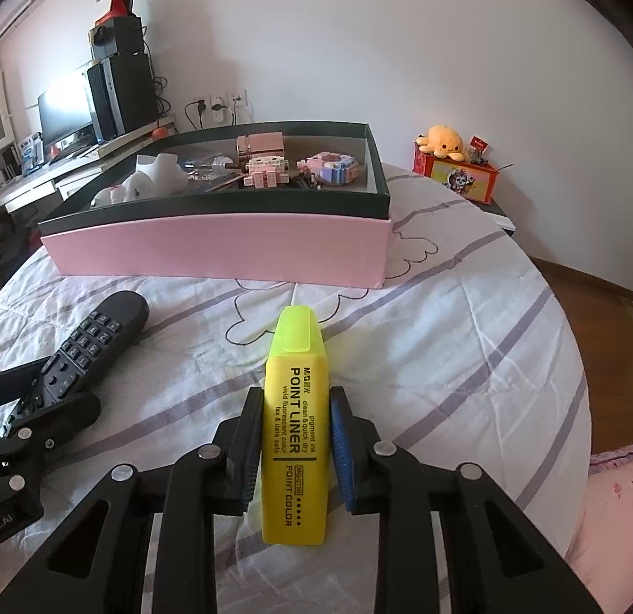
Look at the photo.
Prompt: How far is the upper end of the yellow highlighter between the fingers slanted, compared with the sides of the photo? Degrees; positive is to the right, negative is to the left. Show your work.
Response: Ends: upper (x=299, y=305); lower (x=293, y=544)
Result: 1

